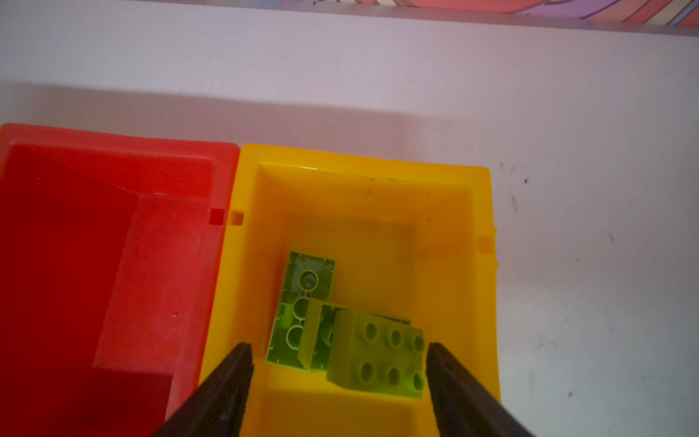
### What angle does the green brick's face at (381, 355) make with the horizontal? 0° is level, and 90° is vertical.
16°

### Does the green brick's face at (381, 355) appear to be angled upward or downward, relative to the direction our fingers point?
upward

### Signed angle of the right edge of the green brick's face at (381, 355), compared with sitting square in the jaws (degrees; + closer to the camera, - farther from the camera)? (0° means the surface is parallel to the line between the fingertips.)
-17

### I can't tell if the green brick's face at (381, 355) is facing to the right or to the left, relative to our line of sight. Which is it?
to the right

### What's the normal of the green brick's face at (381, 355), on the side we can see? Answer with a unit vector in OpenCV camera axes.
[0.33, -0.23, -0.92]

